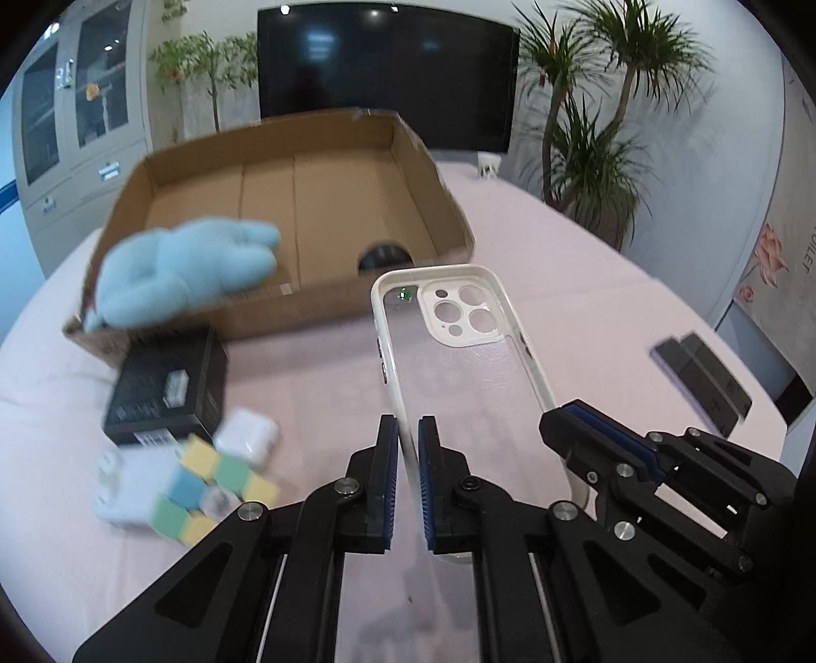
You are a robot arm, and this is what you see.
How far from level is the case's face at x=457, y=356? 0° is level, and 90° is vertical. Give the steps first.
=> Normal (right, down, forward): [0.08, -0.45, -0.89]
Up: [0.05, -0.75, -0.66]
Result: 22°
